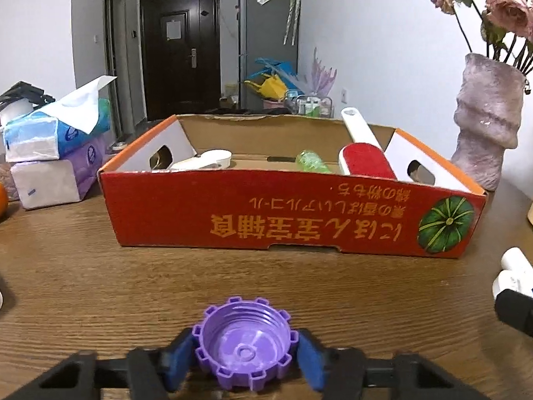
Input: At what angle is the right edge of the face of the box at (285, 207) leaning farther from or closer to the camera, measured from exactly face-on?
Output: Farther by 4 degrees
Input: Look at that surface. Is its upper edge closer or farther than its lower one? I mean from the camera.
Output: Closer
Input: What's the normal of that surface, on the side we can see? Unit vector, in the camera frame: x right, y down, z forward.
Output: [0.00, 0.49, -0.87]
